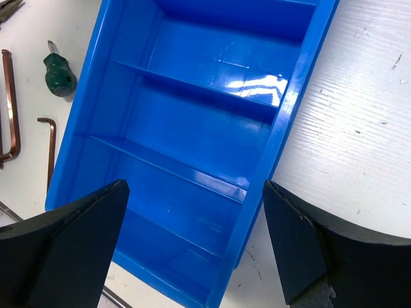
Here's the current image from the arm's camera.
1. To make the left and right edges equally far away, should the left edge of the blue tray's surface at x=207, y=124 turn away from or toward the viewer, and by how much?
turn it 21° toward the viewer
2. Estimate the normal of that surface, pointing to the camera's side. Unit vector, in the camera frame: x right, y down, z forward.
(-0.36, -0.02, -0.93)
